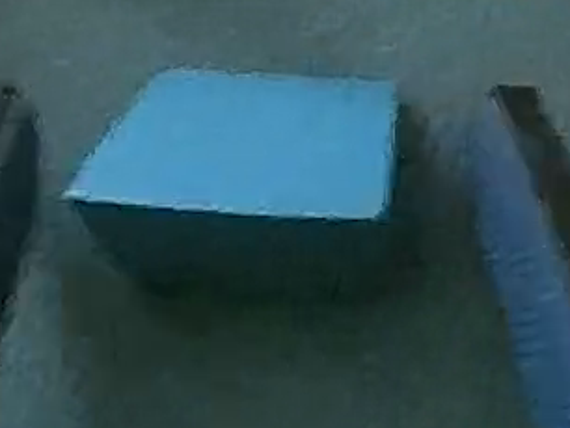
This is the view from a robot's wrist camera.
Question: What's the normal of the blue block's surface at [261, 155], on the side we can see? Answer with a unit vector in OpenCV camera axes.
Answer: (-0.06, -0.71, -0.70)

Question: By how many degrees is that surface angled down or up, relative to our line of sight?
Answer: 49 degrees up

